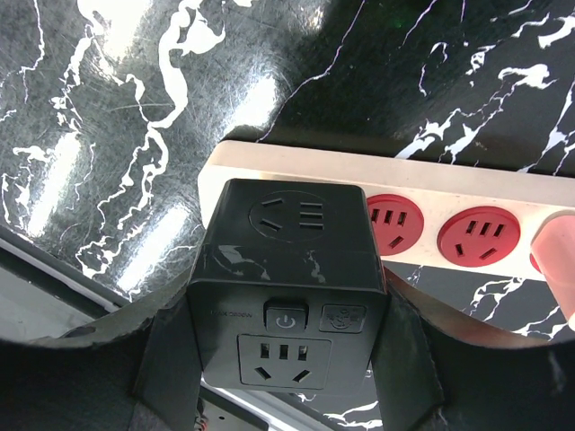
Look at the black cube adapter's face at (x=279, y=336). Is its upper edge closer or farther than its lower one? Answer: closer
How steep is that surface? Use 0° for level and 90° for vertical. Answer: 6 deg
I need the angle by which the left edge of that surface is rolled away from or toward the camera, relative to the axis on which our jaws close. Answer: away by 2 deg
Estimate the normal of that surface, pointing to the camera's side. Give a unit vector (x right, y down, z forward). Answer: x=-0.05, y=0.50, z=-0.86
